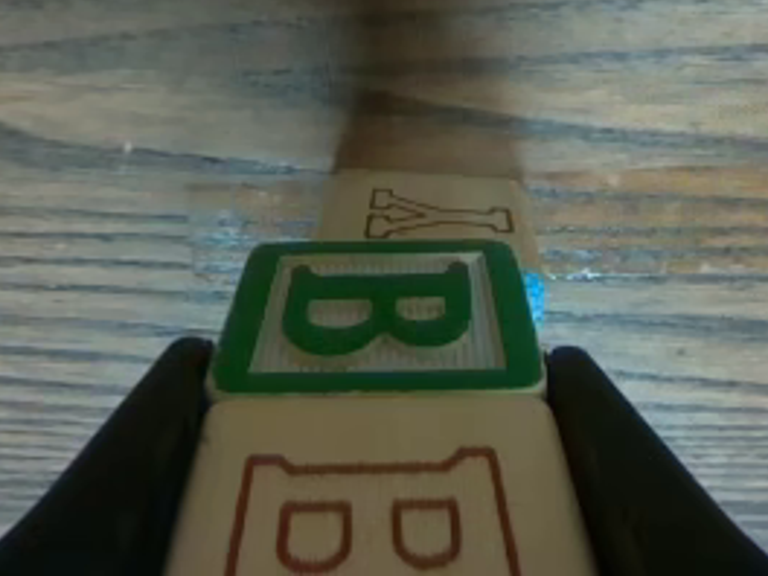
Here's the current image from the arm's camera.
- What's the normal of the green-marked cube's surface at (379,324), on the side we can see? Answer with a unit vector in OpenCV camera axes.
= x=0.01, y=-0.83, z=-0.56
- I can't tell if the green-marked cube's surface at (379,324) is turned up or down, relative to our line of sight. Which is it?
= up
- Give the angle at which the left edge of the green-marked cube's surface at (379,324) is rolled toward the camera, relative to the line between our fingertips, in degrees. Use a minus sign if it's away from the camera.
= 1
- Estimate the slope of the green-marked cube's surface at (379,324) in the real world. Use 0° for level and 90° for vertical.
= 84 deg
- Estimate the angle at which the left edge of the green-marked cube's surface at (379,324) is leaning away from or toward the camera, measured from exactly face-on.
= toward by 1 deg
